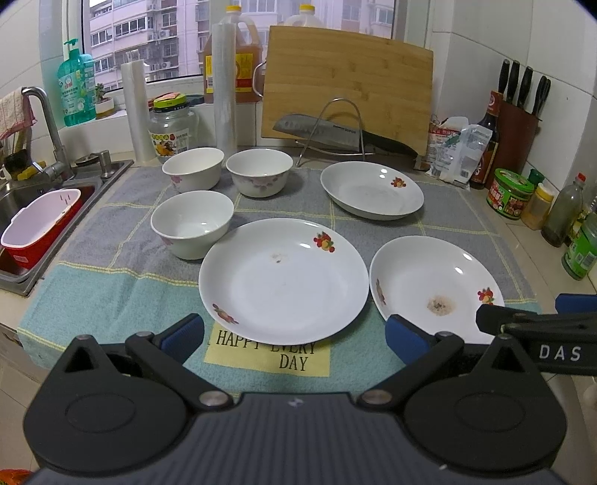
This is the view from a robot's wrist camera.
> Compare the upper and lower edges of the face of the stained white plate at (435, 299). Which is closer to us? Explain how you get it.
Normal (right, down, forward): (0.02, -0.73, -0.69)
Result: Lower
